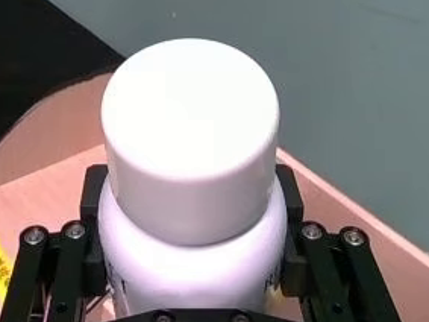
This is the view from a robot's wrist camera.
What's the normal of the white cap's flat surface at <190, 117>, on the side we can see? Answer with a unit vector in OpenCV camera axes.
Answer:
(0.02, -0.56, -0.83)
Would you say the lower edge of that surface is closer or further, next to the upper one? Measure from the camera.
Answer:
closer
